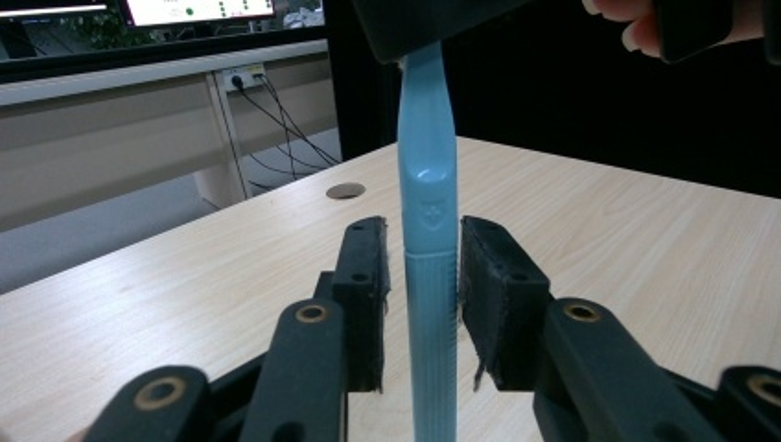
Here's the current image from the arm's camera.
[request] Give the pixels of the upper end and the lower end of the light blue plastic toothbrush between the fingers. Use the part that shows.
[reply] 424,44 and 437,441
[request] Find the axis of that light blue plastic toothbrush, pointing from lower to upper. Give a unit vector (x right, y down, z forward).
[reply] (-0.07, -0.94, -0.35)
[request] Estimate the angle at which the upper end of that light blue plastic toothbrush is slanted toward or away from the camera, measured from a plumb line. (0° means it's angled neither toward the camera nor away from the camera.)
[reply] Away by 9 degrees
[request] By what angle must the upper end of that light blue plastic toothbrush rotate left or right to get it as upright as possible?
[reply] Turn it left by 1 degree
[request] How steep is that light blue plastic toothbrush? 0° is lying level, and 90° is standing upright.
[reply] 81 degrees
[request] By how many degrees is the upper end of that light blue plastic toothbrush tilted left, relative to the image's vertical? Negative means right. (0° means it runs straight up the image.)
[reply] 2
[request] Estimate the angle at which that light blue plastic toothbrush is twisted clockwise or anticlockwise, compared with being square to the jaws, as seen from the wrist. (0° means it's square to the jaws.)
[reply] Anticlockwise by 4 degrees
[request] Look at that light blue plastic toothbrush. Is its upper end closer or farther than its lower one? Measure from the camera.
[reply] Closer
